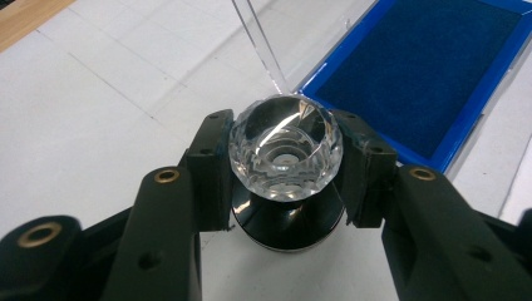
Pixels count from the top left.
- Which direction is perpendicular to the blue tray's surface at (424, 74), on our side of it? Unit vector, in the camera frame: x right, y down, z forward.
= x=-0.10, y=-0.42, z=-0.90
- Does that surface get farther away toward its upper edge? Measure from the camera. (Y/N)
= Y
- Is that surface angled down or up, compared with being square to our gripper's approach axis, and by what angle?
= 43 degrees up
